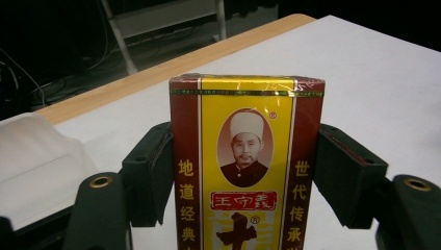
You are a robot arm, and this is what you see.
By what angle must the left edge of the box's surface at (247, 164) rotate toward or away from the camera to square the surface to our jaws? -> 0 degrees
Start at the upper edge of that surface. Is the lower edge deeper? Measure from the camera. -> yes
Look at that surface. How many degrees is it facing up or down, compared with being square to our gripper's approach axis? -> up by 6 degrees
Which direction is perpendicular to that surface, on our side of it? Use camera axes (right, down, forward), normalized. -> [-0.01, 0.20, -0.98]
